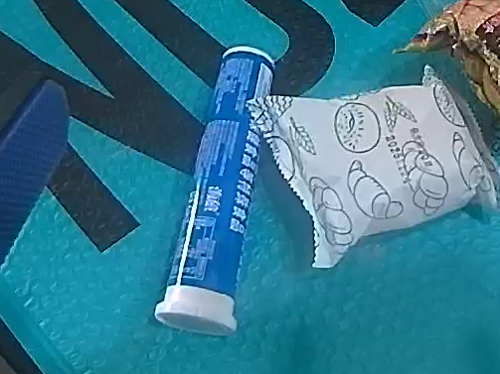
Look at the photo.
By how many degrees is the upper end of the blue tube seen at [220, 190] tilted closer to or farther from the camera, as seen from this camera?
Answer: Farther from the camera by 25°.
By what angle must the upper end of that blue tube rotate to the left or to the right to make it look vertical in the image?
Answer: Turn it to the left by 10°.
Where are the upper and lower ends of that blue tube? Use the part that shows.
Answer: [246, 46] and [197, 333]
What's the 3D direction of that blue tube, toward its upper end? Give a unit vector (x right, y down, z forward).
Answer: [0.13, -0.90, 0.41]
